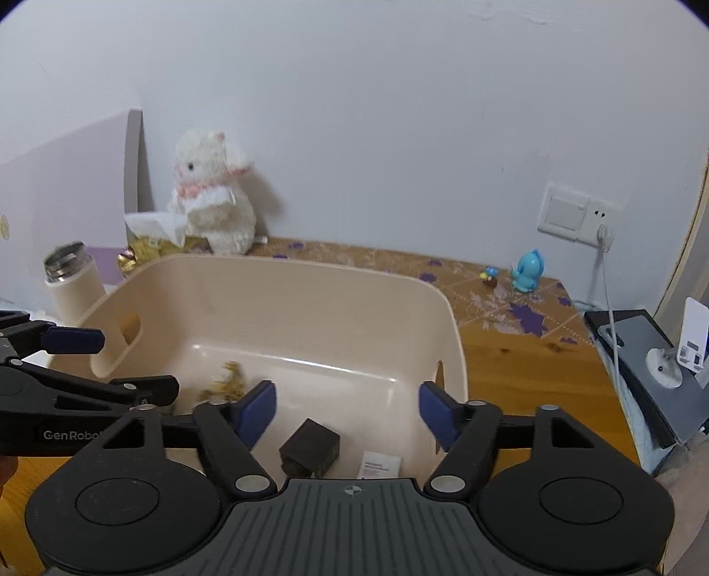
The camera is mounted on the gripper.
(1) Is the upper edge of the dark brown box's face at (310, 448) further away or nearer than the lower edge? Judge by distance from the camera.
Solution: Further away.
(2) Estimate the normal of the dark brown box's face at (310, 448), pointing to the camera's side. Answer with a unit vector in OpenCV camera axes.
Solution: (0.06, -0.84, -0.54)
